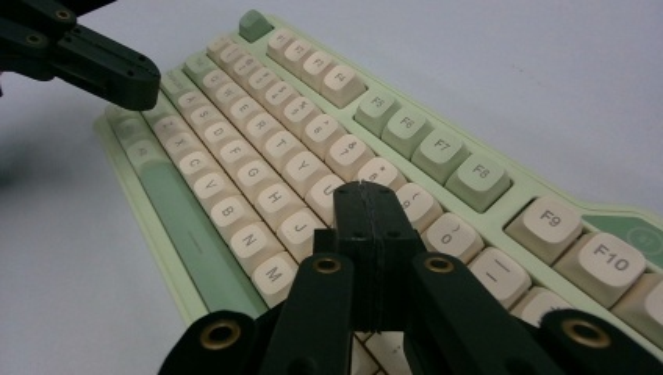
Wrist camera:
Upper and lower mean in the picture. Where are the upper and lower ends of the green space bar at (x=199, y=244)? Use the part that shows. (x=152, y=162) and (x=245, y=324)
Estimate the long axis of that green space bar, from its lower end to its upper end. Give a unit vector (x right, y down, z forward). [-0.60, -0.59, 0.54]
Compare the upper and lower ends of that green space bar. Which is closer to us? the lower end
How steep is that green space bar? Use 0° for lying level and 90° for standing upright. 0 degrees
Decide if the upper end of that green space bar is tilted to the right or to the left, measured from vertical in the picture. to the left
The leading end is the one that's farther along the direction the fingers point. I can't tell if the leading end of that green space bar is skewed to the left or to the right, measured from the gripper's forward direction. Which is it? to the left
